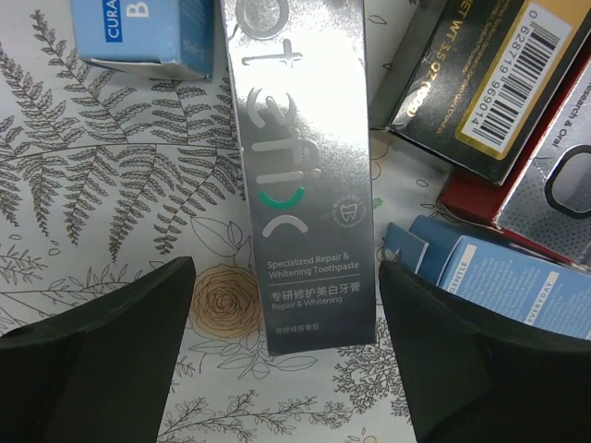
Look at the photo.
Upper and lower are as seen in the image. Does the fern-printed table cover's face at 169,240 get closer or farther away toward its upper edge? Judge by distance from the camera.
closer
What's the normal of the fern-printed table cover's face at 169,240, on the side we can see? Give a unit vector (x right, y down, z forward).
(0.09, 0.26, -0.96)
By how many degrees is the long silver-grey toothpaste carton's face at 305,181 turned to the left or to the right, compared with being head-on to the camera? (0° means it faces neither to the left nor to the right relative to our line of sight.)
7 deg right
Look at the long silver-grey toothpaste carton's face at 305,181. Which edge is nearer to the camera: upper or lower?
upper
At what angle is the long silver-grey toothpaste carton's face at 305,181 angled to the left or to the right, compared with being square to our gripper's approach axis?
6 deg right
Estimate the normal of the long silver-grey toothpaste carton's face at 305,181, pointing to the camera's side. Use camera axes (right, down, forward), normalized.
(0.10, 0.25, -0.96)
